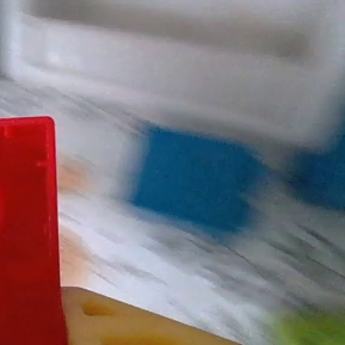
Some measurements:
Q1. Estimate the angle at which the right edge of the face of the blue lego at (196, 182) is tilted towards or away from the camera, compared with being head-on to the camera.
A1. away from the camera by 3 degrees

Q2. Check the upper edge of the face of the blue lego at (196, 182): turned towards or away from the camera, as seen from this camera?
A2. away from the camera

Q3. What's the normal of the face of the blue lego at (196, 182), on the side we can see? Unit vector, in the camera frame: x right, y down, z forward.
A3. [0.01, -0.23, -0.97]

